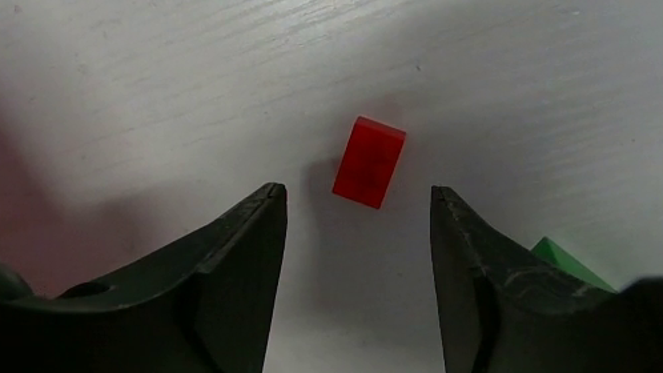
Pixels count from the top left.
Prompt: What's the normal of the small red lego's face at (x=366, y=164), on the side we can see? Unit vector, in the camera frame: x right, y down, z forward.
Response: [-0.13, 0.39, -0.91]

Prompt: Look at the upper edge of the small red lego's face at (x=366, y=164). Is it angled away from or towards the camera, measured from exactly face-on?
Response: Towards.

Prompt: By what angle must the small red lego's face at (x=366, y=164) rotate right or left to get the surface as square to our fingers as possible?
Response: Turn it 3 degrees right.

